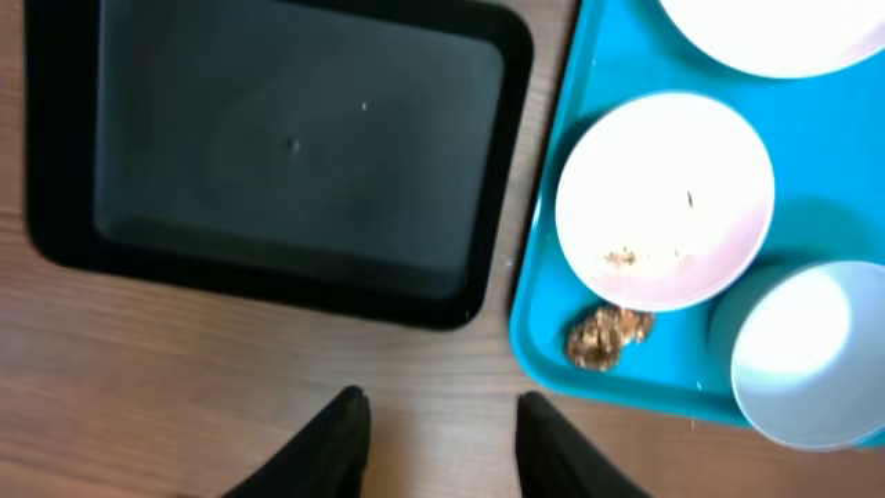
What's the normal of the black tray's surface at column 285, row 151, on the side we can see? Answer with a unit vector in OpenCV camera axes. [0.00, 0.20, -0.98]
